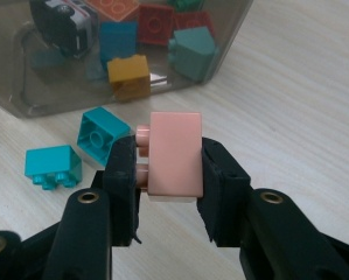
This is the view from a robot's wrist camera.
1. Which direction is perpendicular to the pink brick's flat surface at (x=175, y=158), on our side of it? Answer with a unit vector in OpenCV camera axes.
x=0.05, y=-0.36, z=-0.93
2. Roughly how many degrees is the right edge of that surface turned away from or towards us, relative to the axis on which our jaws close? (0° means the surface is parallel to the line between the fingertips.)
4° towards us.
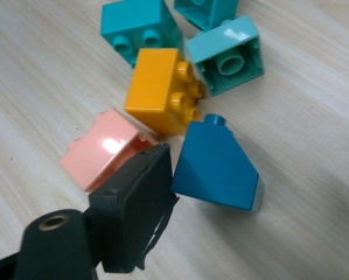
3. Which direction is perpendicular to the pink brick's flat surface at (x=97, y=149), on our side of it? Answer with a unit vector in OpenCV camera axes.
x=-0.39, y=-0.29, z=-0.87
